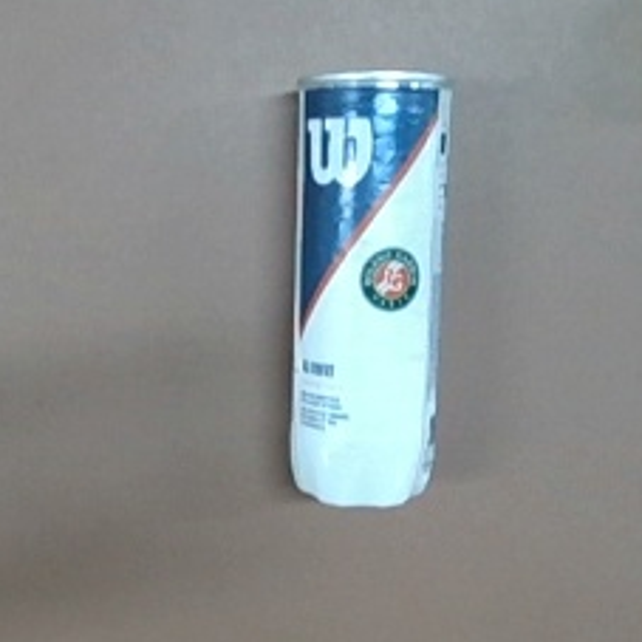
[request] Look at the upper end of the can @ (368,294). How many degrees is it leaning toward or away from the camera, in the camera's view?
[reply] Toward by 8°.
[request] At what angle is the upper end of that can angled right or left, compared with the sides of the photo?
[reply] Right by 2°.
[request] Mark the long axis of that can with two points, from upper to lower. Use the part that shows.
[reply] (376,72) and (360,506)
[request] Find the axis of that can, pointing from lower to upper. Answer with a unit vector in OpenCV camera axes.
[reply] (0.02, -0.99, -0.16)
